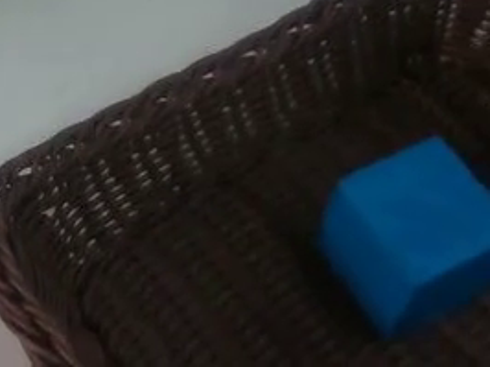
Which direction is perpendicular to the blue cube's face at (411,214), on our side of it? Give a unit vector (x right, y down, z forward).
[0.13, -0.49, -0.86]
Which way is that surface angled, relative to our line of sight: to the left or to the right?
To the right
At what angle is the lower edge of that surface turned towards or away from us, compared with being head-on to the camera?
Towards us by 29 deg
